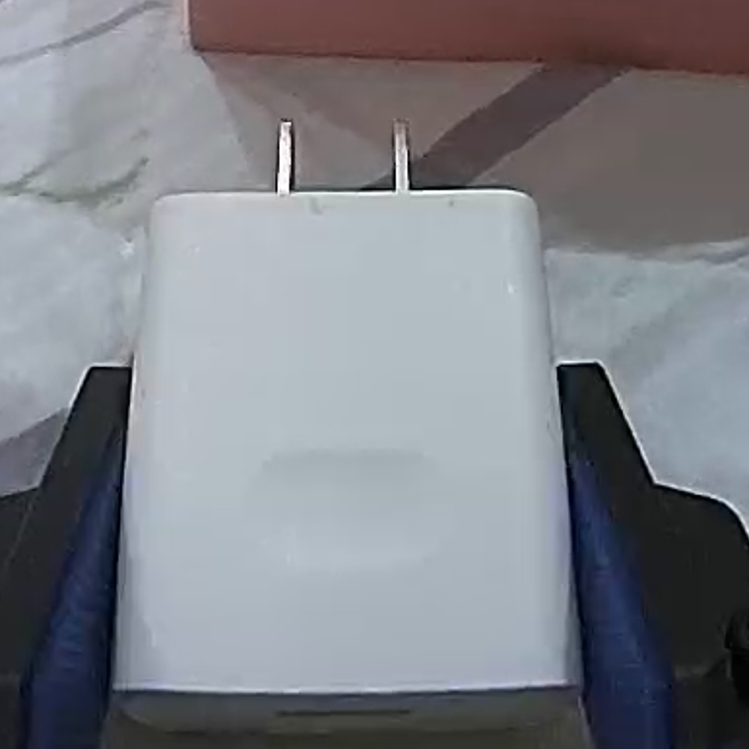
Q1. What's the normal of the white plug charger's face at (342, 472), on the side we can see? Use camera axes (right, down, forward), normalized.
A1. (0.04, -0.39, -0.92)

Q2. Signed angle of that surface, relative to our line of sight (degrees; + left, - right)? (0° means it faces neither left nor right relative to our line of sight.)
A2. -1

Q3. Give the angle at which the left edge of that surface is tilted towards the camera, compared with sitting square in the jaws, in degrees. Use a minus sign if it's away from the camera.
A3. -1

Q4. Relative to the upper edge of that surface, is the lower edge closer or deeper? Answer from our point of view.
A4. closer

